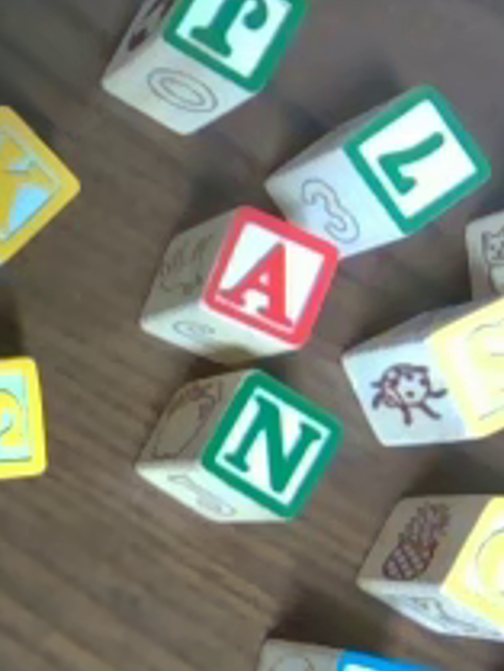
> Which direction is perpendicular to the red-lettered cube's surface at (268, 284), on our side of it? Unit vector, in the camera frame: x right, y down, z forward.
(0.54, -0.15, -0.83)
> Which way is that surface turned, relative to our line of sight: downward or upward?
Up
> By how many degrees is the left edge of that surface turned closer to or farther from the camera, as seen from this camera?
Closer by 34 degrees
